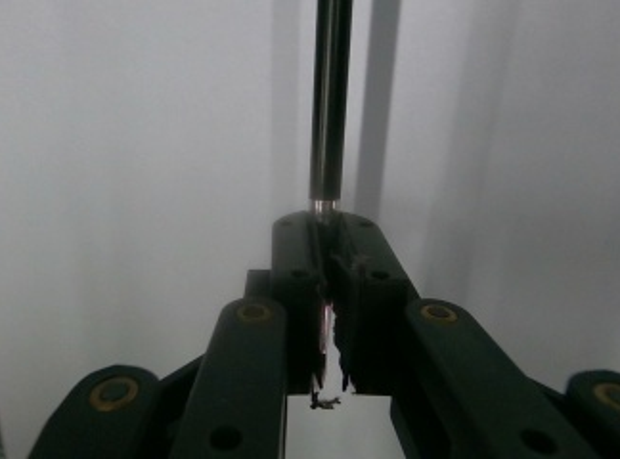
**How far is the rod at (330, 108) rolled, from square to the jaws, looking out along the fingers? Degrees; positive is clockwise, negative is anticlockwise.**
1

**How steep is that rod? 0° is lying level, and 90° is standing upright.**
0°.

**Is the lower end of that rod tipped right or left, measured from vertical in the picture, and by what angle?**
3° left.

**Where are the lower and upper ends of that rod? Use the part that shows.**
(325, 204) and (336, 0)

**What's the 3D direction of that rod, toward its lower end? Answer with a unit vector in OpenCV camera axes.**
x=-0.04, y=0.96, z=0.28

